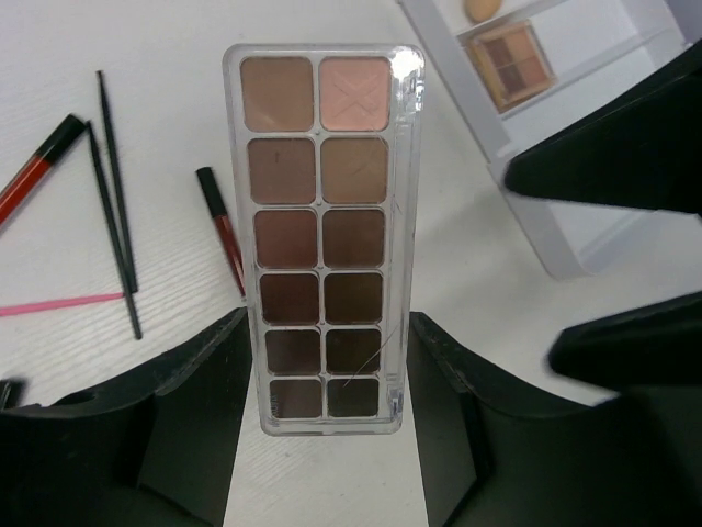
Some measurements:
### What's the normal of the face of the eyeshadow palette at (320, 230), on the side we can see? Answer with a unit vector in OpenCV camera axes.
[0.08, 0.36, -0.93]

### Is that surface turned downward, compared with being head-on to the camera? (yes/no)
Yes

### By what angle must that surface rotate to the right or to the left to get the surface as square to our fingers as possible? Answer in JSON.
{"turn": "left", "degrees": 5}

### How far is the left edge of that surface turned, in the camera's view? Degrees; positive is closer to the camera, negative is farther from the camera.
1

